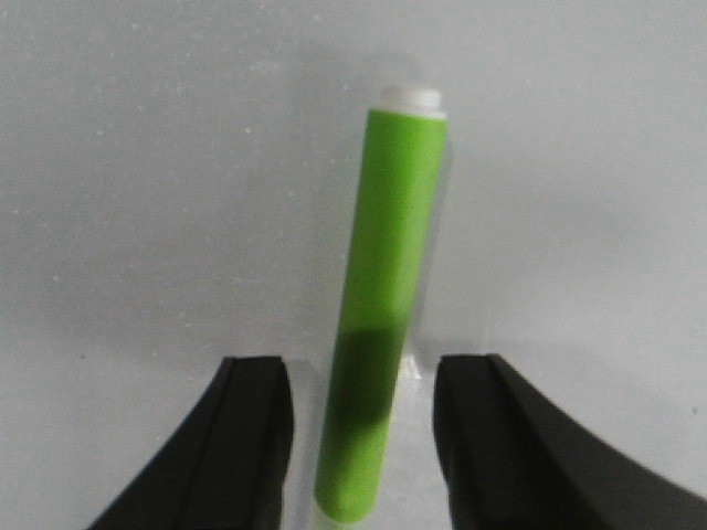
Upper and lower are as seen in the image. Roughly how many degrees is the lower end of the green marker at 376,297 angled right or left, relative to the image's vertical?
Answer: left by 9 degrees
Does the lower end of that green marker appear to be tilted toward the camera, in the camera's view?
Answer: no
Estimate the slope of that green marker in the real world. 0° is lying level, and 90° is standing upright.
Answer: 2 degrees
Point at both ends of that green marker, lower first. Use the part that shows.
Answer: 339,522 and 410,86
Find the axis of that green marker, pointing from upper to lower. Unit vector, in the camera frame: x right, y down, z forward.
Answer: (-0.14, 0.94, 0.31)
